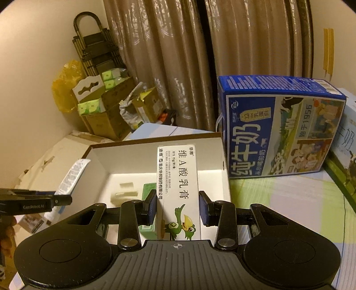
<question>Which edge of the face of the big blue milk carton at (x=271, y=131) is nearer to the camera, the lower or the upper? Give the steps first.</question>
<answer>Normal (right, down, forward): [-0.13, 0.64, -0.76]
Result: the upper edge</answer>
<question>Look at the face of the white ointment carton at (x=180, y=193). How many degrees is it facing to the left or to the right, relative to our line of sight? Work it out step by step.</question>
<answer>Normal (right, down, forward): [-0.05, -0.52, -0.85]
Result: 2° to the left</answer>
